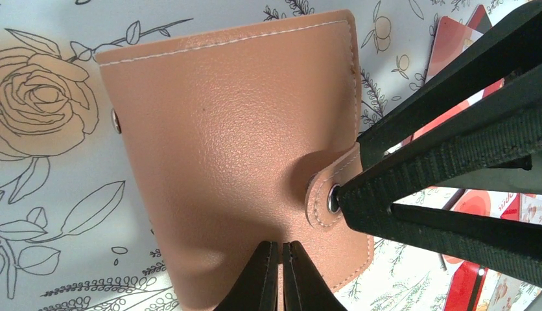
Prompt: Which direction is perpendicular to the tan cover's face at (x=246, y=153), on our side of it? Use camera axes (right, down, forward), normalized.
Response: [0.43, 0.24, -0.87]

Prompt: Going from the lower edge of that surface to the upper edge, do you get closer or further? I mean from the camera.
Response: Closer

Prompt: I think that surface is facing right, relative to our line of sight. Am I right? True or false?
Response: True

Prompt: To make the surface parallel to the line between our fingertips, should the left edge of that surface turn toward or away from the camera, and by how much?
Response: Turn it away from the camera by 27°

